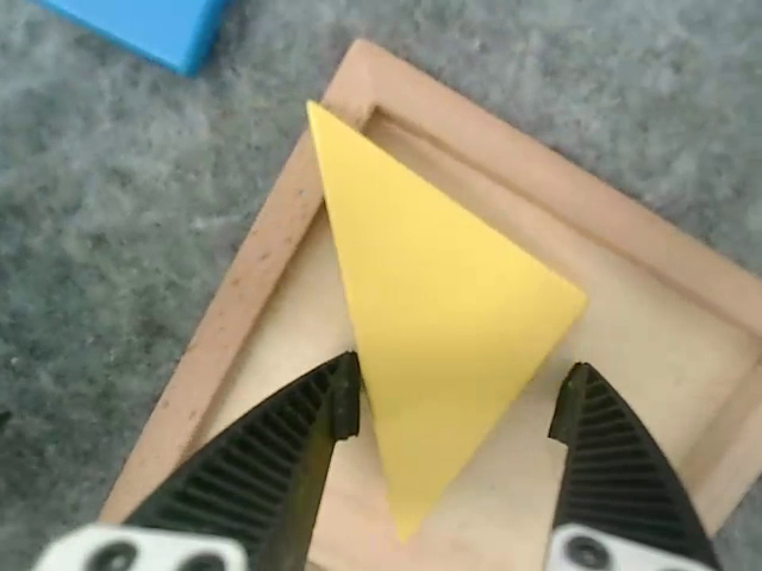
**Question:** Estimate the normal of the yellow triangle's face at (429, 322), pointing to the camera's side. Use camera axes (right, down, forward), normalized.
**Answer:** (-0.01, 0.21, -0.98)

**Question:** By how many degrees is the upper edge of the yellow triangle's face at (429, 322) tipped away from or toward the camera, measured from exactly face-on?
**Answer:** 16 degrees toward

